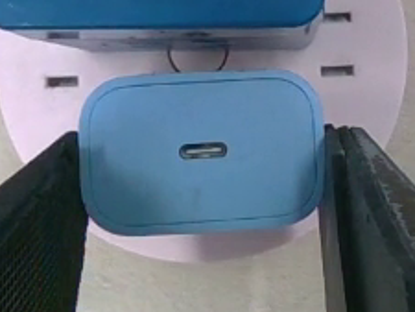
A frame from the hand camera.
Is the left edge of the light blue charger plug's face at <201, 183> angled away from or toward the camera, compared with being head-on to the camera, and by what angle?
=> 2° away.
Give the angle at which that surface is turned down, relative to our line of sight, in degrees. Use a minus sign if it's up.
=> 7
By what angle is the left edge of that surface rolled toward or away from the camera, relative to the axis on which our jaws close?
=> 2° toward.
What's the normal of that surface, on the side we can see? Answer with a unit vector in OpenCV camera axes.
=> [-0.02, 0.09, -1.00]
